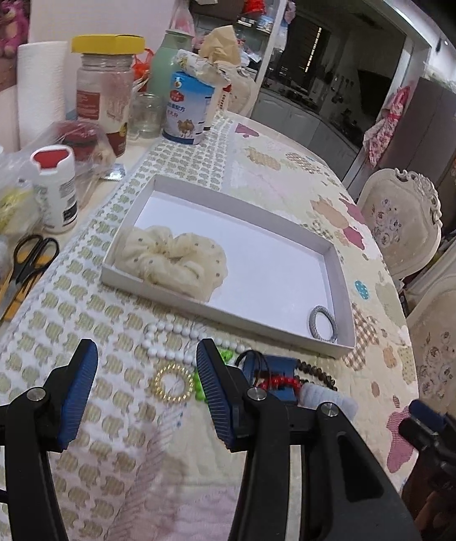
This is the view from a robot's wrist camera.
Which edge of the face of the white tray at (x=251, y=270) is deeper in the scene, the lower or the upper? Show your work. Normal (right, down, forward): [0.38, -0.61, -0.70]
Result: Upper
